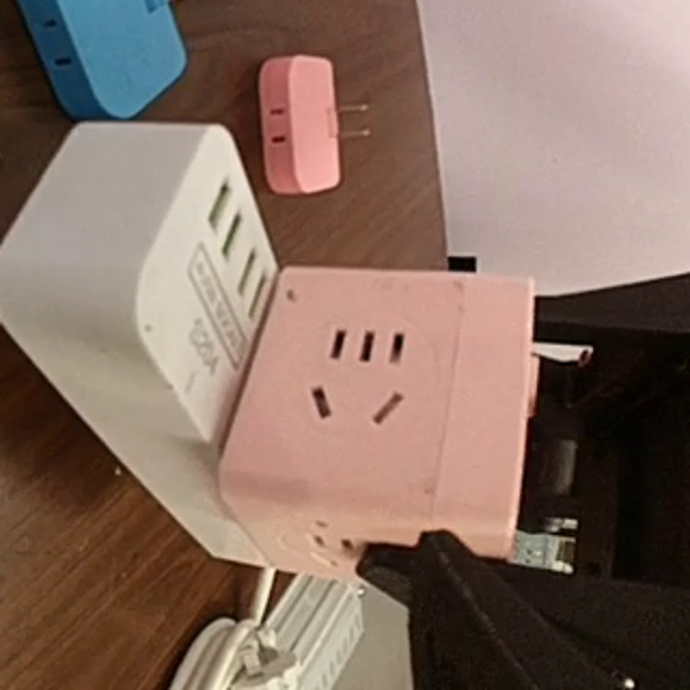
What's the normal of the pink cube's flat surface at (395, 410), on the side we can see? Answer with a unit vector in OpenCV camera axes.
(-0.14, -0.55, -0.83)
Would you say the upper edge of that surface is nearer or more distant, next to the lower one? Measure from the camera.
more distant
